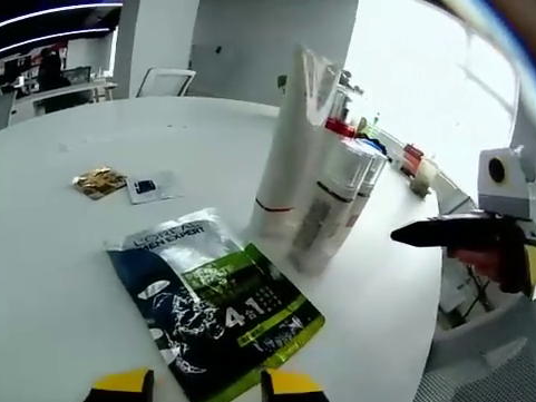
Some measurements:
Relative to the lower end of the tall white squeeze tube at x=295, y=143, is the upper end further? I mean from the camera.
No.
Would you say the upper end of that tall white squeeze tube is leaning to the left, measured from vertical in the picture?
No.
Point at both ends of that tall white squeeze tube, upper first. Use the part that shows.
x=317, y=50 and x=265, y=237
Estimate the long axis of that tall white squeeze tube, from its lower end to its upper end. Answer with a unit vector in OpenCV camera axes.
[0.26, -0.85, -0.46]
